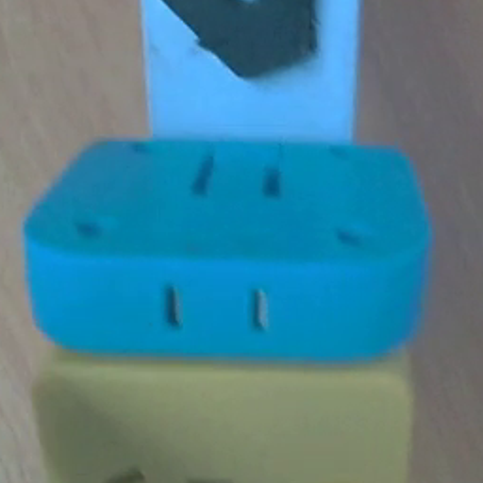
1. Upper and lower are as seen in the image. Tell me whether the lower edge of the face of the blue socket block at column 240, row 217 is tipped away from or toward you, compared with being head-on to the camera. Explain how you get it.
Normal (right, down, forward): [0.00, -0.89, -0.46]
Result: toward
